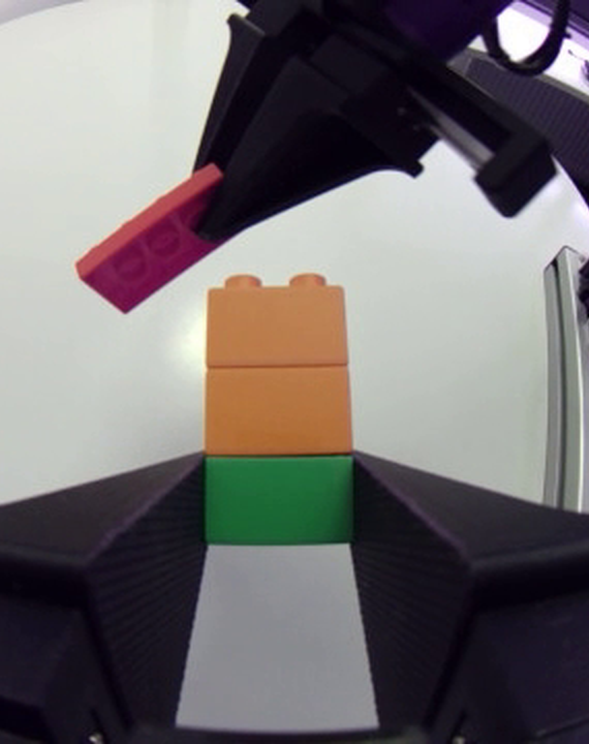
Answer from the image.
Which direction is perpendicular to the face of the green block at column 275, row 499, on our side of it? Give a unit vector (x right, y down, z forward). (0.02, -0.16, -0.99)
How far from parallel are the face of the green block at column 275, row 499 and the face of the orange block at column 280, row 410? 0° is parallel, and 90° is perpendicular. 3 degrees
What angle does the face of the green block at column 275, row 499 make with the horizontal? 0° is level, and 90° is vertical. 22 degrees
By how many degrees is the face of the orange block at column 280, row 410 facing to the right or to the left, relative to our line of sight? 0 degrees
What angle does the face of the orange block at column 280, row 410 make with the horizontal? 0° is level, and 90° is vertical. 20 degrees
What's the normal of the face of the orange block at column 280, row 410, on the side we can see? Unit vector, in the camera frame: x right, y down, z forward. (0.03, -0.21, -0.98)
